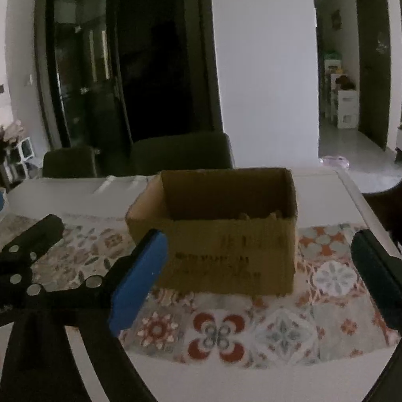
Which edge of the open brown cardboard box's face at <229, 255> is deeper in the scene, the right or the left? Left.
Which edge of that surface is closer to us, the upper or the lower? Upper.
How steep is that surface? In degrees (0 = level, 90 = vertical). 88 deg.
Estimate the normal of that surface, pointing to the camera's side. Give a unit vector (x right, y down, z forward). x=-0.25, y=0.55, z=-0.79
